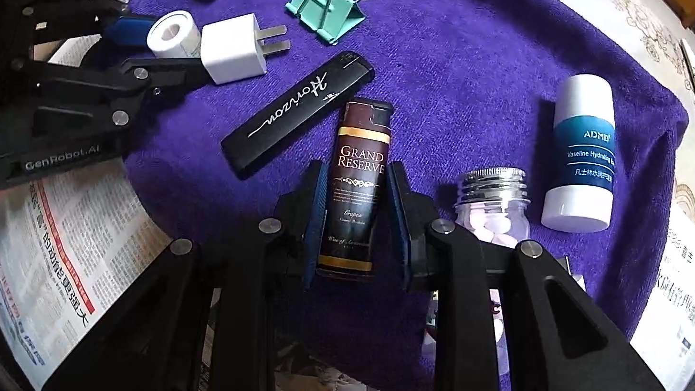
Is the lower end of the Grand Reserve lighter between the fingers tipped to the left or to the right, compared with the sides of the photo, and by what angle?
8° to the left

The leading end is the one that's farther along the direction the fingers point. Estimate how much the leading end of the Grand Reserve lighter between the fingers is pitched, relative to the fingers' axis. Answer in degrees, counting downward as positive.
-46

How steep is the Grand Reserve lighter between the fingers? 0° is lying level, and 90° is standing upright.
0°

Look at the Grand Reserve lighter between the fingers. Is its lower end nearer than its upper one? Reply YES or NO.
YES

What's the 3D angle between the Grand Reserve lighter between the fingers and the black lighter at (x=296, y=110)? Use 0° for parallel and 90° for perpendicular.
40°

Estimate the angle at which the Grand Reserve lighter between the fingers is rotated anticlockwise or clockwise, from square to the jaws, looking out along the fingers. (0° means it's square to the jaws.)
11° clockwise

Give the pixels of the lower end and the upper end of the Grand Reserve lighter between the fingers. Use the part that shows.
(x=341, y=278) and (x=367, y=98)

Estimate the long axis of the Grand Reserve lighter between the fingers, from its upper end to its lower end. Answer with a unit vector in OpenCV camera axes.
[-0.15, 0.97, -0.17]

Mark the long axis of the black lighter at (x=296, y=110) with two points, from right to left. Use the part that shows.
(x=365, y=57) and (x=227, y=164)

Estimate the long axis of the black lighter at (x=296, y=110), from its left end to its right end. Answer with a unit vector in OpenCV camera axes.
[0.75, -0.66, 0.06]

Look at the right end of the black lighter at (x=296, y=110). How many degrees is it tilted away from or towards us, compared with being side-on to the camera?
7° away from us

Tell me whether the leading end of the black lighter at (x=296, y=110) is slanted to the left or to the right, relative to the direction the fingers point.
To the right

